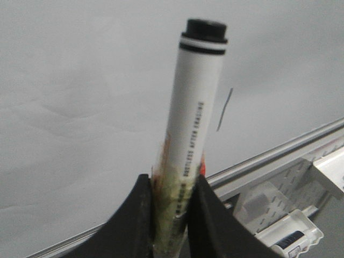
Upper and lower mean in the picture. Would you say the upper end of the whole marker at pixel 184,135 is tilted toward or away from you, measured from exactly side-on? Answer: toward me
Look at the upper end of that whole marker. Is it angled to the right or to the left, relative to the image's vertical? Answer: to the right
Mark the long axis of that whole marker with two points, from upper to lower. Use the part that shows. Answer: 205,20 and 162,256
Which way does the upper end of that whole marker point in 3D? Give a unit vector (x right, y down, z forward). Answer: [0.14, -0.89, -0.44]
